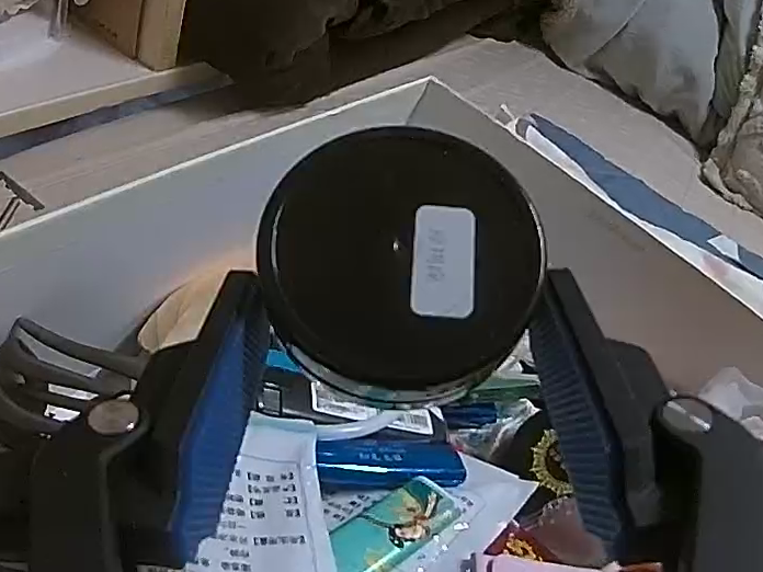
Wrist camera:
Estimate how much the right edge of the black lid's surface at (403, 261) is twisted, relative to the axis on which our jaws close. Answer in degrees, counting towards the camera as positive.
-1

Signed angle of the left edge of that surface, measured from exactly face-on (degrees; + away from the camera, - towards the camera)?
-3

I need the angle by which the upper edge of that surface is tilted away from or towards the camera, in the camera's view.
Away from the camera by 24 degrees.

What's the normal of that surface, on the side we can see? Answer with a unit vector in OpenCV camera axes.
[0.02, -0.37, -0.93]

